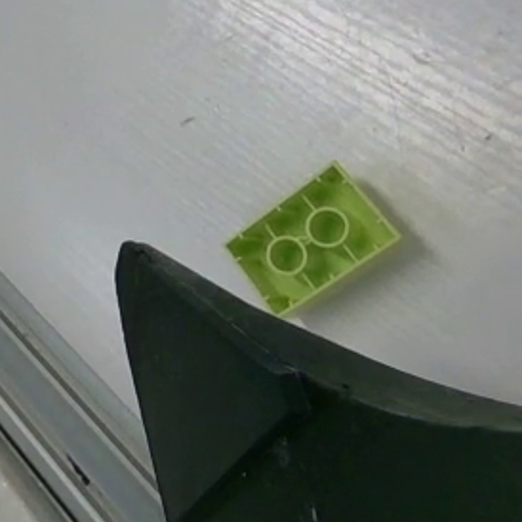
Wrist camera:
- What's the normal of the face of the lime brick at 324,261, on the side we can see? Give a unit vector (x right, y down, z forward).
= [-0.39, -0.06, -0.92]
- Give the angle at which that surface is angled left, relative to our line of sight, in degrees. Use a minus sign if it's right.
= 19
